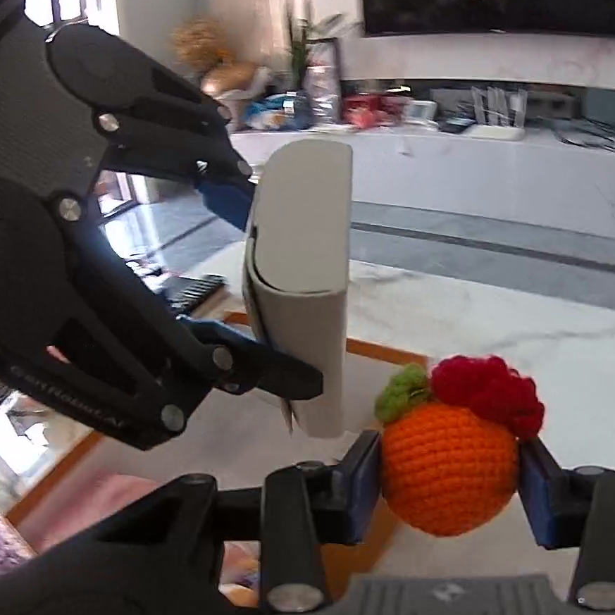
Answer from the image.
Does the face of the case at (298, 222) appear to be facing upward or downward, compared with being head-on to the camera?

up

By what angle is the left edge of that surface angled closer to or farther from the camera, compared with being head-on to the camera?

farther by 1 deg

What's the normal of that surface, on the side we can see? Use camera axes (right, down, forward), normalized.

[-0.01, -0.28, -0.96]

